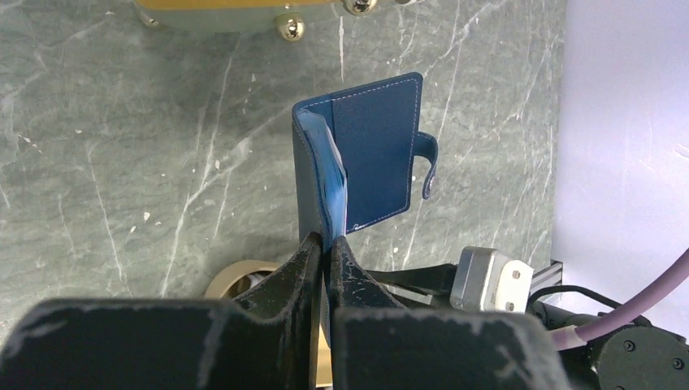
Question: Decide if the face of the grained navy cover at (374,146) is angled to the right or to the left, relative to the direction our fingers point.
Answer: Right.

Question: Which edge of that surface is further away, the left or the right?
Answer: Right.

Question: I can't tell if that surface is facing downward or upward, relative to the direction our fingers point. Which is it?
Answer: Up.

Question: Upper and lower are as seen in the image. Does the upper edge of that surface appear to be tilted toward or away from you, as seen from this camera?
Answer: Toward.

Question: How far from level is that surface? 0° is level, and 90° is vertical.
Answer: 22 deg.

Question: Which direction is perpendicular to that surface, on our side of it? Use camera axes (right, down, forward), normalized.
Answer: (0.47, 0.43, -0.77)

